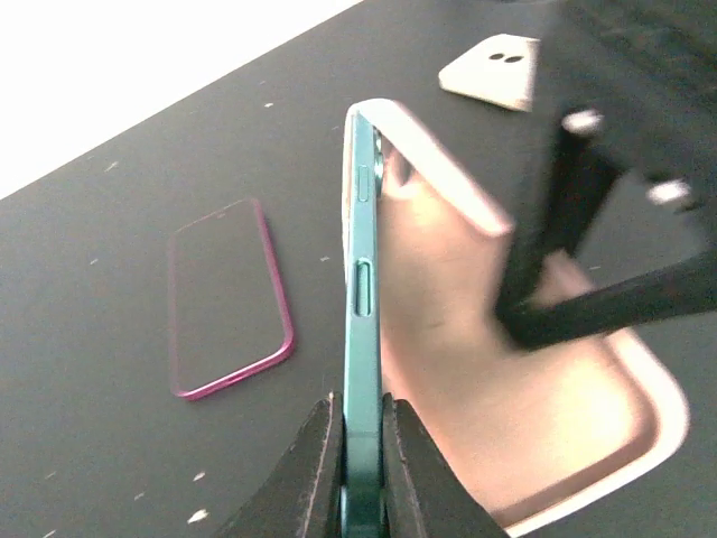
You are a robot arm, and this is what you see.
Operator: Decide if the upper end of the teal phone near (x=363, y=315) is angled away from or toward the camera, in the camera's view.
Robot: away from the camera
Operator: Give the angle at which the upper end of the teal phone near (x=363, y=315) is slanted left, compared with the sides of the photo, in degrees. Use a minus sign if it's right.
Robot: 0
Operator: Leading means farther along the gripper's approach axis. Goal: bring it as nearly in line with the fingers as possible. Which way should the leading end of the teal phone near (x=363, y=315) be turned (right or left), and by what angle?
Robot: 0 degrees
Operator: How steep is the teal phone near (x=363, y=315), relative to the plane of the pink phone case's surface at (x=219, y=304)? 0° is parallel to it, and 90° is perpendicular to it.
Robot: 2 degrees
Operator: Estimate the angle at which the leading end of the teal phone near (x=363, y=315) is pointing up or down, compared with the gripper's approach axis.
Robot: up by 23 degrees
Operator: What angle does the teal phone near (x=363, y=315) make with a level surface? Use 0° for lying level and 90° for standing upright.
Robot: 0 degrees
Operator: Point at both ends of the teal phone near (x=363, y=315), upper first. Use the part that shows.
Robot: (x=363, y=111) and (x=362, y=537)
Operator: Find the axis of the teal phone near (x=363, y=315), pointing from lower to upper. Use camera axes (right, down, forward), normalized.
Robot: (0.01, -0.74, 0.67)
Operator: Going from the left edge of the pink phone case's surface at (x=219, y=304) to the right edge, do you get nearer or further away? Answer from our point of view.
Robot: nearer
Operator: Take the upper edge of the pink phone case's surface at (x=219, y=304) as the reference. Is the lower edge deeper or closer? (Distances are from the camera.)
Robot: closer
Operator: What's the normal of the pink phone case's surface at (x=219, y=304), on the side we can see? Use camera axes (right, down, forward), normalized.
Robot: (-0.28, -0.62, -0.73)
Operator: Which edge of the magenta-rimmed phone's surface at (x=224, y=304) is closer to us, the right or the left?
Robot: the right edge
